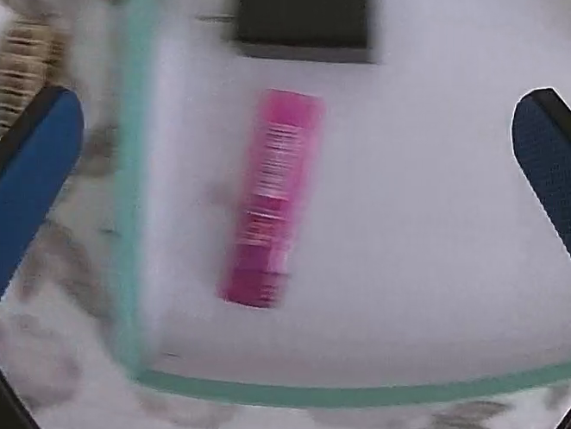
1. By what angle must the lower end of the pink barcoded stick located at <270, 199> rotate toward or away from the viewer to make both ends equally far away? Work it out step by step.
Ends: lower <247, 306>; upper <294, 91>
Axis, upper to lower (right, down, forward): (-0.20, 0.97, 0.11)
Result: turn it toward the viewer by 6°
